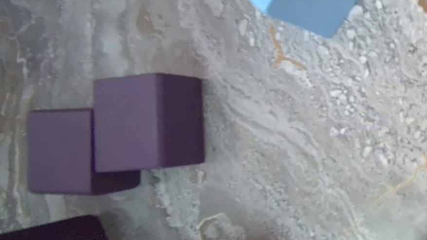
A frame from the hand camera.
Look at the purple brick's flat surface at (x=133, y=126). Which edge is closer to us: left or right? right
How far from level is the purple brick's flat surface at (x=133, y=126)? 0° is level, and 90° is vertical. 1°
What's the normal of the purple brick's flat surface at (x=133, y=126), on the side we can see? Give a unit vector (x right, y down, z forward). [-0.76, 0.00, -0.65]
